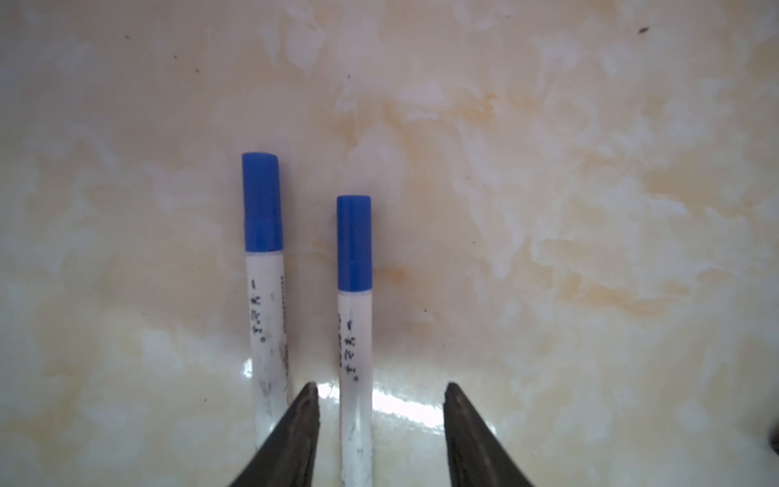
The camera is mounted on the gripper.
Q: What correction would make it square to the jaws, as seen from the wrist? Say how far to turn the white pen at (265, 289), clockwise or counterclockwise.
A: 0 degrees
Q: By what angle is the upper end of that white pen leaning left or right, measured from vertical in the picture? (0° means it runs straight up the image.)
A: 2 degrees left
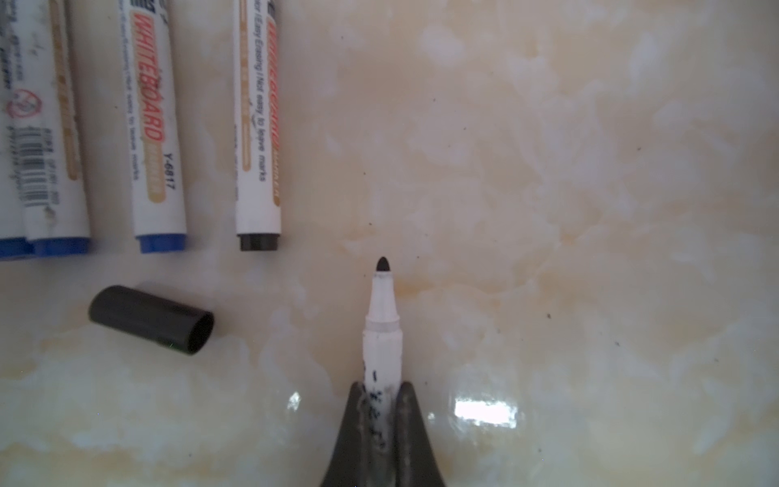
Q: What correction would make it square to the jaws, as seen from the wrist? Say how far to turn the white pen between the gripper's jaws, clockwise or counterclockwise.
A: turn it 1 degree counterclockwise
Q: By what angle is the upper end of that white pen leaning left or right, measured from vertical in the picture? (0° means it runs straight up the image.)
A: 1 degree right
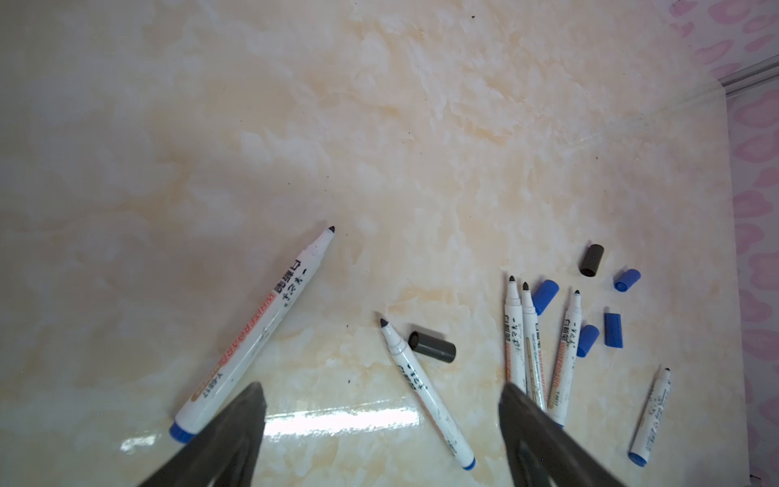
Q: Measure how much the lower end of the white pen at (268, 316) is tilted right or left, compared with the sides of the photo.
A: 36 degrees left
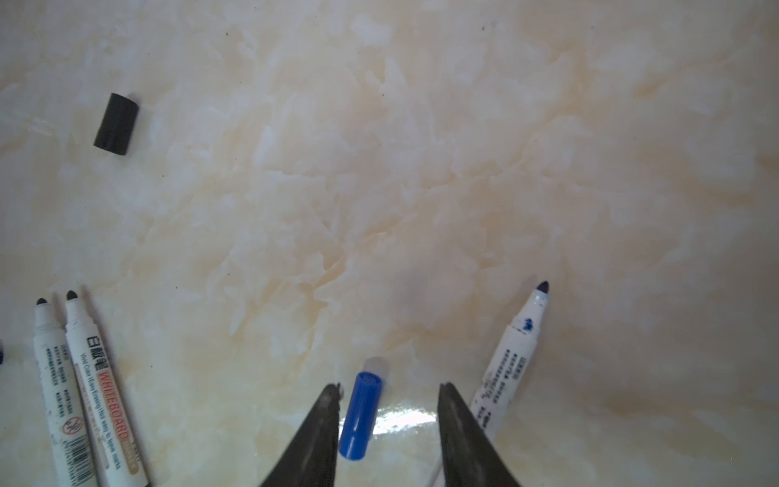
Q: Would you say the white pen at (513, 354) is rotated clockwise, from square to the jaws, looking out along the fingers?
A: yes
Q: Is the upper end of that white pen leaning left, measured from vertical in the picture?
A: no
